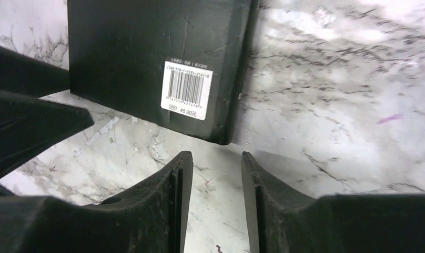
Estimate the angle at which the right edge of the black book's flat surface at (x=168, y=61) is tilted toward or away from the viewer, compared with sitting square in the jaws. toward the viewer by 23°
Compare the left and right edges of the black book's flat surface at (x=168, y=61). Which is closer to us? the right edge
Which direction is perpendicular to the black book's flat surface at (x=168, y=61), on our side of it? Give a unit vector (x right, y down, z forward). [-0.45, 0.19, -0.87]
